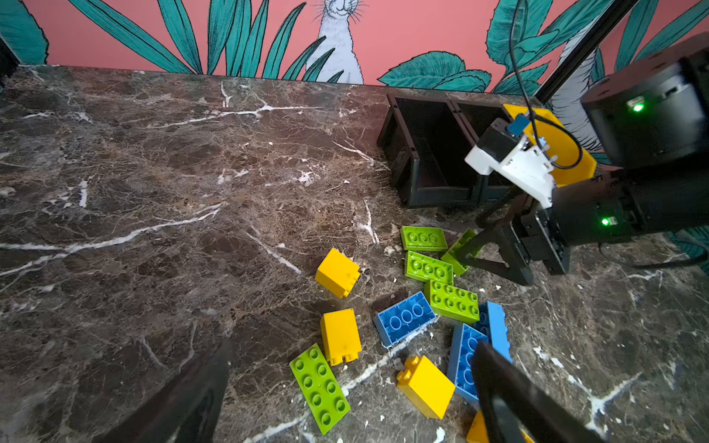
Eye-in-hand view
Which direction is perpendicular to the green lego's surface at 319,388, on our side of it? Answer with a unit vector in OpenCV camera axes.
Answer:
[0.22, -0.52, -0.82]
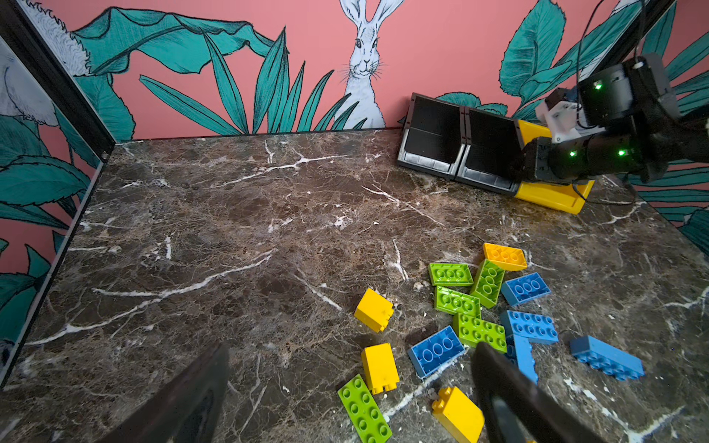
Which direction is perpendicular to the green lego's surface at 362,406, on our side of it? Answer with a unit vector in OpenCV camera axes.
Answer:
[0.13, -0.60, -0.79]
